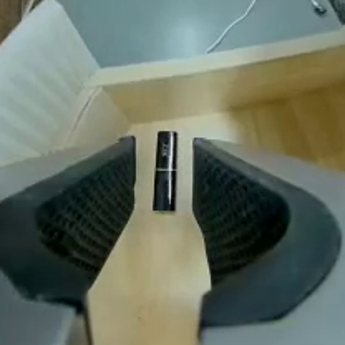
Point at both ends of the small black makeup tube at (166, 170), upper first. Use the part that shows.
(167, 131) and (164, 211)
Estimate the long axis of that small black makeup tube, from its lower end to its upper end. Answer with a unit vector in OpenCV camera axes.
[0.03, -1.00, 0.07]
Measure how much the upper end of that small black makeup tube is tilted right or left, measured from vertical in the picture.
2° right
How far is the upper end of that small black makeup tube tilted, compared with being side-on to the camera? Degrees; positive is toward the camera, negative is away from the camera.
-5
